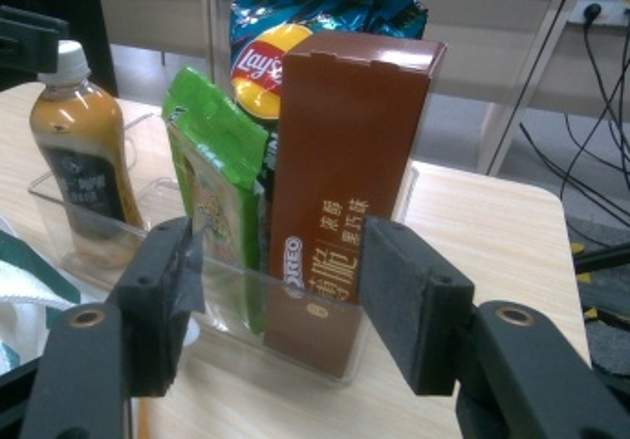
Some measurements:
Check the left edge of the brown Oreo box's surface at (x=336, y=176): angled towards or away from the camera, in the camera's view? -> away
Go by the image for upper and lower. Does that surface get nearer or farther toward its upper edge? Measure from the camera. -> nearer
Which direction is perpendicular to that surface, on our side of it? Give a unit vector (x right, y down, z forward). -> (-0.30, 0.54, -0.78)
